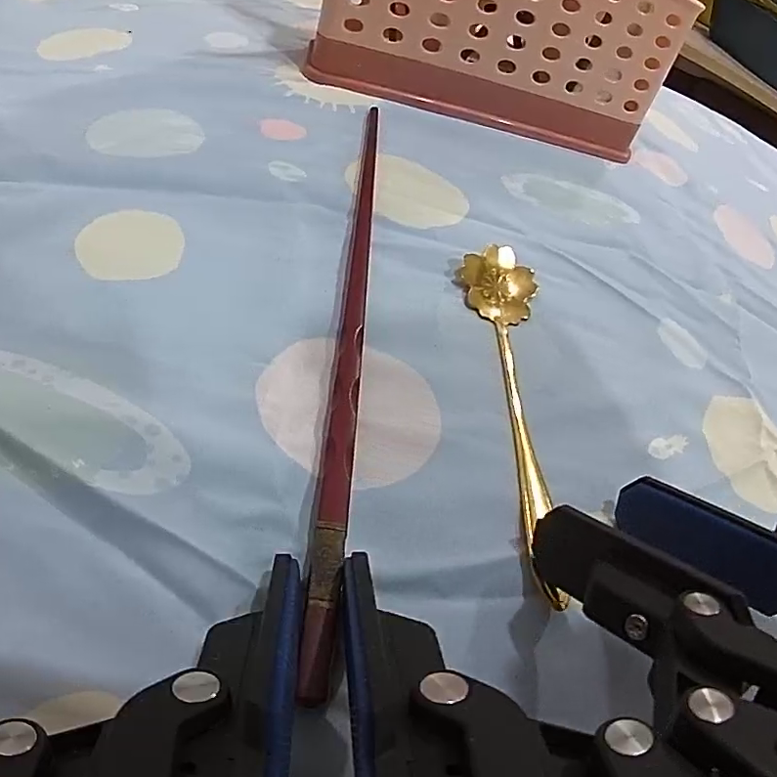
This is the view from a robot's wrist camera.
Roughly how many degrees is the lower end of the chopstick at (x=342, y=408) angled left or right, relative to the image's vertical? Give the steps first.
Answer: Ends: lower (x=308, y=707); upper (x=372, y=108)
Result: 6° left.
